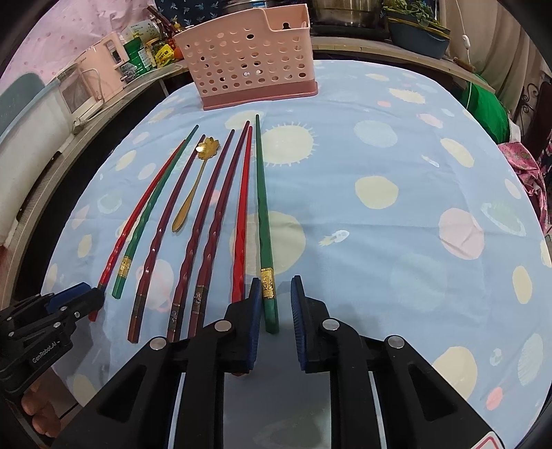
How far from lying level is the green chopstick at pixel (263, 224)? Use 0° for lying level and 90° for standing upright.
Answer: 0 degrees
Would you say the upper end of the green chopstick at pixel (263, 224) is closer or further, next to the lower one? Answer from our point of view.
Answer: further
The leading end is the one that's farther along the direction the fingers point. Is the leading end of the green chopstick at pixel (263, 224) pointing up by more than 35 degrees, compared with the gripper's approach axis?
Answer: yes
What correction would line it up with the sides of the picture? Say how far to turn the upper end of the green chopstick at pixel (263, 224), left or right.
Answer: turn it 4 degrees right
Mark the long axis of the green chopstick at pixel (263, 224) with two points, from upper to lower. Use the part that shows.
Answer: (257, 114) and (273, 334)
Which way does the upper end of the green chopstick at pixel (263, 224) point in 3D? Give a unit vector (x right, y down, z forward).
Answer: (-0.09, -0.82, 0.56)
